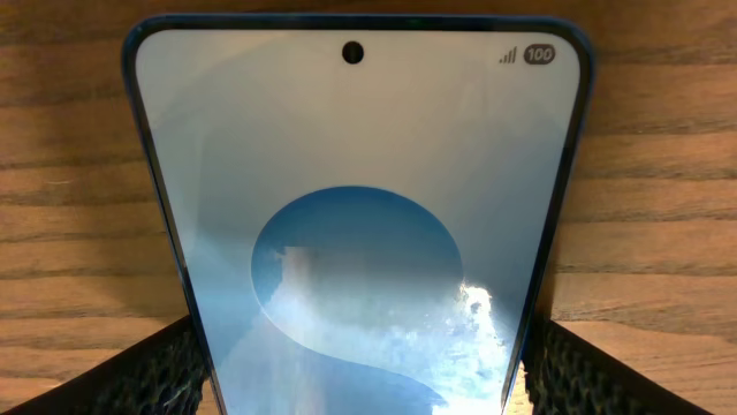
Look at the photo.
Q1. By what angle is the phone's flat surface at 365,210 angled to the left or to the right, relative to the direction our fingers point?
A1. left by 1 degree

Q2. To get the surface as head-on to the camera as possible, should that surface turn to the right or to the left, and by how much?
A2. turn it right by 2 degrees

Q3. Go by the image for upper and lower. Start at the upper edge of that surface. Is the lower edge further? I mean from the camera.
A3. yes

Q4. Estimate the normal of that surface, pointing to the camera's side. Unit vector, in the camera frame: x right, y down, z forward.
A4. (-0.02, 0.44, -0.90)

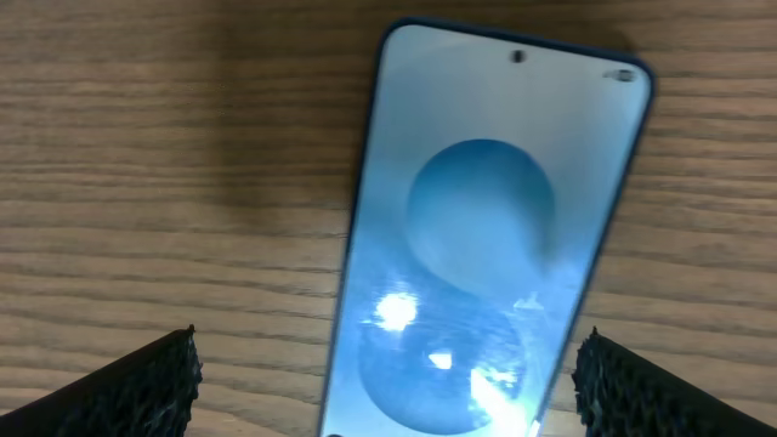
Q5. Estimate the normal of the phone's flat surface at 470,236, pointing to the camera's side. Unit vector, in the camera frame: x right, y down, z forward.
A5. (-0.09, 0.27, -0.96)

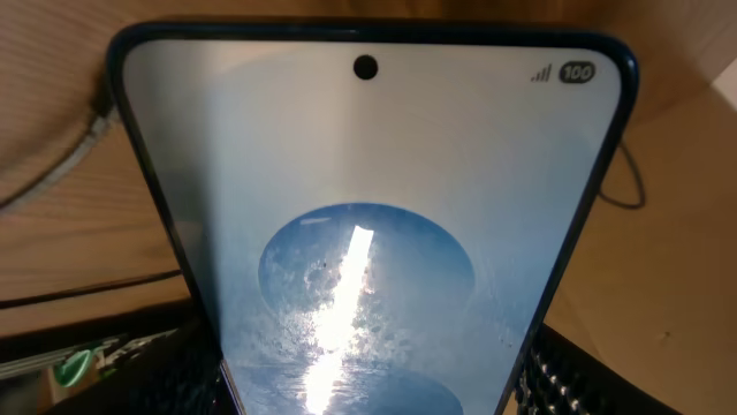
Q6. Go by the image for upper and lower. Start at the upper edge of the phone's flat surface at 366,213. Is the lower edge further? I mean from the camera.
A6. yes

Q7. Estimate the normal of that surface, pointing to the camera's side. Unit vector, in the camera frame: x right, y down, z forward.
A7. (-0.05, 0.53, -0.85)

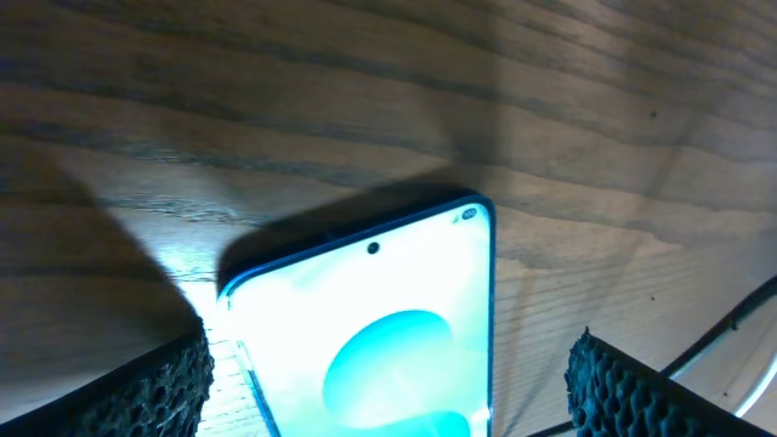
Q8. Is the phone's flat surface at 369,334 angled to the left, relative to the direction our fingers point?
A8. no

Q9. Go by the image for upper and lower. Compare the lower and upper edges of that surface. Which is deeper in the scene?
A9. lower

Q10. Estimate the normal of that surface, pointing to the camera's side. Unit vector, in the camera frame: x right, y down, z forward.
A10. (0.44, 0.38, -0.82)

